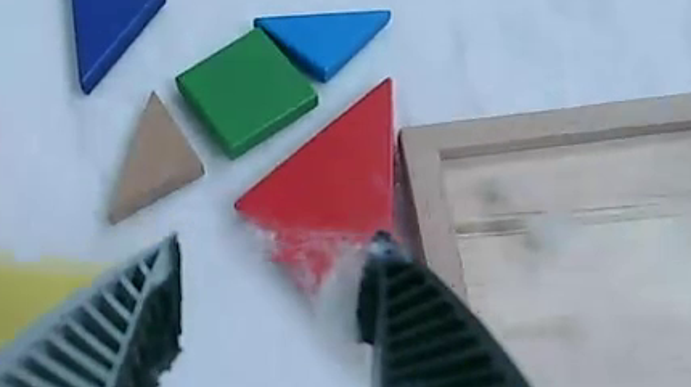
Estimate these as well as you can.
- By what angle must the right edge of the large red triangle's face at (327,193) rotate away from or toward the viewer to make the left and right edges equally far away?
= turn it 2 degrees away from the viewer
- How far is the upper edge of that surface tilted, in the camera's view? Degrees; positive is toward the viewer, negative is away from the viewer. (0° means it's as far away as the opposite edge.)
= -18
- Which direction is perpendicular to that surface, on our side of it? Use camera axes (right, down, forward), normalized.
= x=-0.02, y=-0.32, z=-0.95
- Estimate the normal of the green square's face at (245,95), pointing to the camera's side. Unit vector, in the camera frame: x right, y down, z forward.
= x=-0.01, y=-0.33, z=-0.94
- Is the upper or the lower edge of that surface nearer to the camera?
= lower
